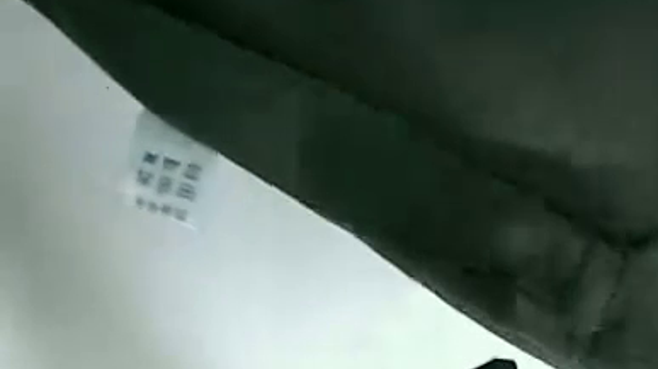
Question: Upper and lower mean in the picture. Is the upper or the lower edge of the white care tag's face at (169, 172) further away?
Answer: lower

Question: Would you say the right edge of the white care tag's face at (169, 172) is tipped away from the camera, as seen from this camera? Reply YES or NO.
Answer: NO

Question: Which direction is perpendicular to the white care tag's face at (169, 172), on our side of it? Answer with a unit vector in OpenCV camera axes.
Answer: [-0.41, 0.41, -0.82]

